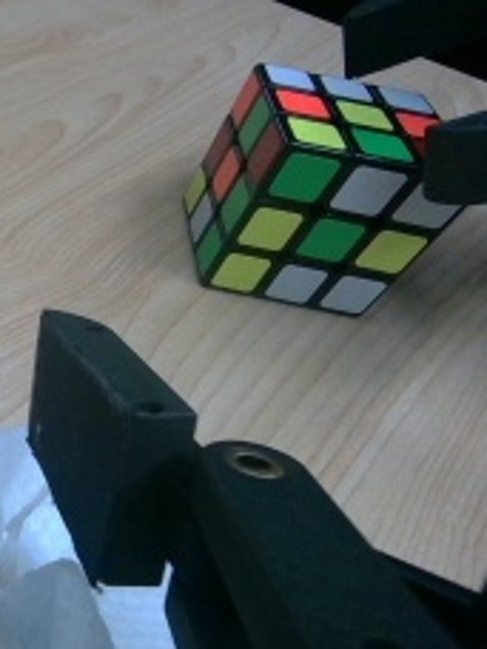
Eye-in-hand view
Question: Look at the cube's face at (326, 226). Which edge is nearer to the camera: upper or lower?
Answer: Upper

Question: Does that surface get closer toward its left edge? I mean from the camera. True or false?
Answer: True

